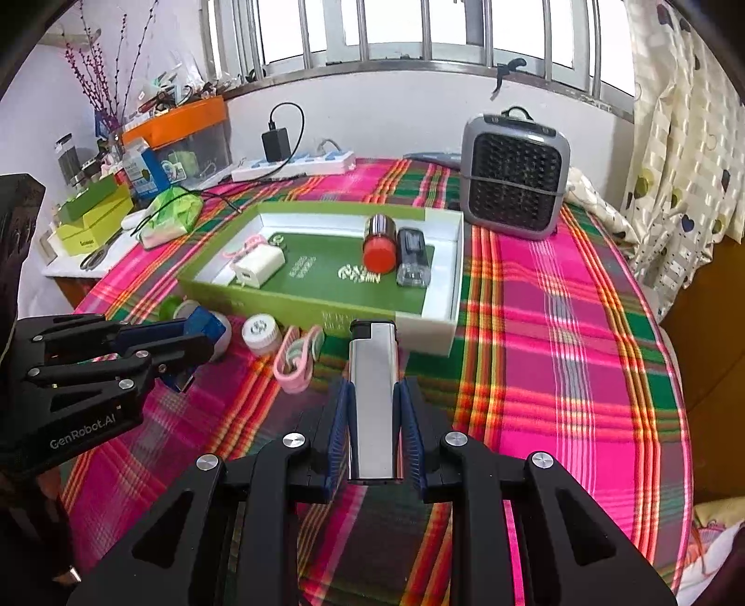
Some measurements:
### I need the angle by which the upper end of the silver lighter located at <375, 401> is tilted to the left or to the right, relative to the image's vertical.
1 degree to the left.

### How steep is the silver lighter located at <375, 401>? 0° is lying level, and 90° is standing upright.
3 degrees.

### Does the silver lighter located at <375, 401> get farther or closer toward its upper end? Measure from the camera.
Farther.

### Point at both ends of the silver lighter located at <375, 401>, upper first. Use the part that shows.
<373, 319> and <376, 482>

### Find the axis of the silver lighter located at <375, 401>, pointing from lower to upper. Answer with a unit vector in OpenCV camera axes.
[-0.01, -0.74, 0.68]

